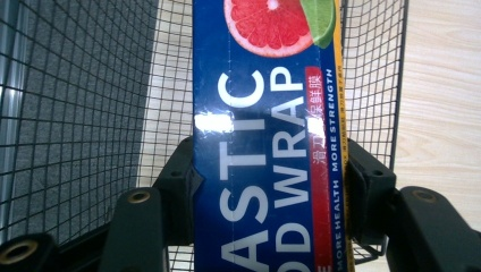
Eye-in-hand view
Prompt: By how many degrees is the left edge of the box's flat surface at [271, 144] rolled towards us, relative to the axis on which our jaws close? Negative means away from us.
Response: -1

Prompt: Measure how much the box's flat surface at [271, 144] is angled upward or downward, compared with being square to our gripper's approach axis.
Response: 21 degrees up

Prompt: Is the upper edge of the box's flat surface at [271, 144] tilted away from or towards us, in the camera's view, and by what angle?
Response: 1 degree away

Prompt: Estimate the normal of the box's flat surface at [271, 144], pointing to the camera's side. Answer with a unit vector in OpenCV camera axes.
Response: (-0.02, -0.05, -1.00)

